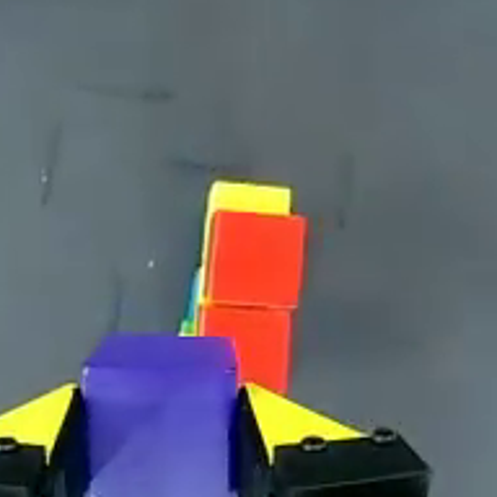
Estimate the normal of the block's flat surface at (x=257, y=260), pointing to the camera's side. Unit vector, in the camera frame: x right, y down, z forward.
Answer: x=0.11, y=-0.06, z=-0.99
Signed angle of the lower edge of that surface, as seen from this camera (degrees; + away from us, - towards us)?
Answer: -2
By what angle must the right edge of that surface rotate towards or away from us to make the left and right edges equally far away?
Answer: Turn it towards us by 7 deg.
